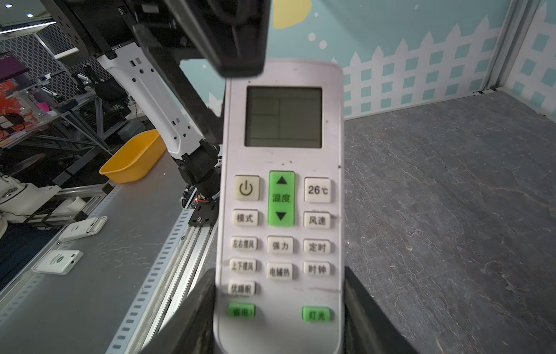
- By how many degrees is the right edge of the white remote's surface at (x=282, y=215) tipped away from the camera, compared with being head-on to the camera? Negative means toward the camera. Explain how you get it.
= Normal (right, down, forward): [-0.03, -0.04, -1.00]
Result: 0
